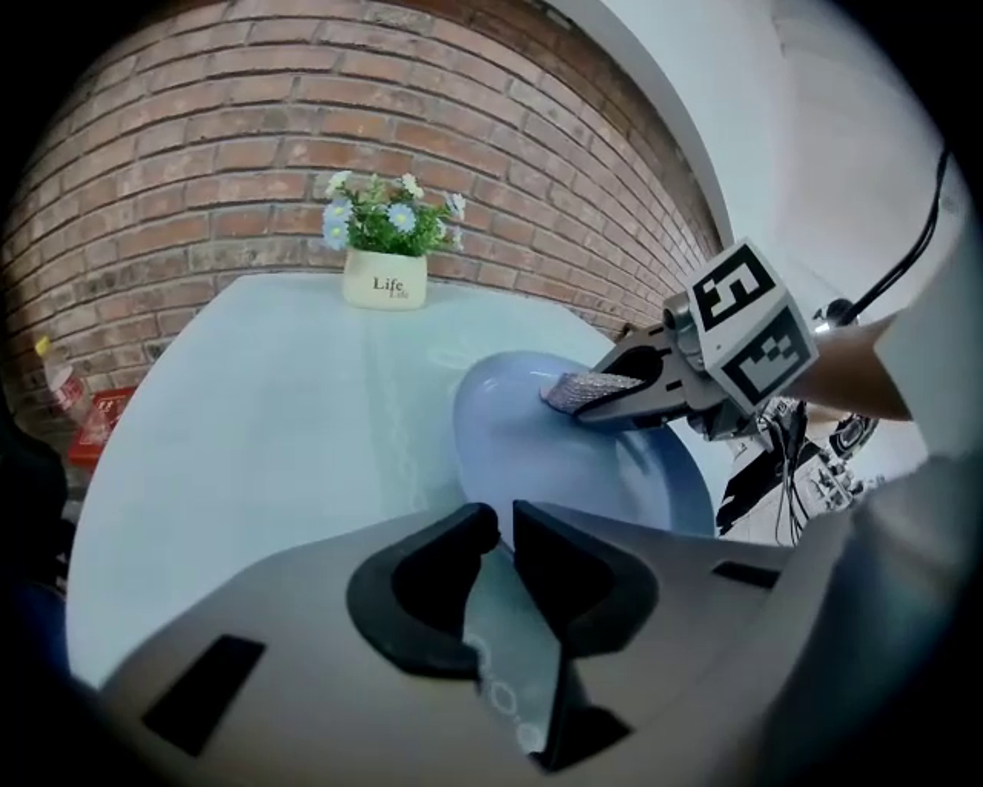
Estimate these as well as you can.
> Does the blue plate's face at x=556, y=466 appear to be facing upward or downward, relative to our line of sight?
Up
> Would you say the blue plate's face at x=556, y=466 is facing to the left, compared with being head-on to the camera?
No
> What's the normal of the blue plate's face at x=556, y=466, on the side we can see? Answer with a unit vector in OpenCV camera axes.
(0.32, -0.73, -0.61)
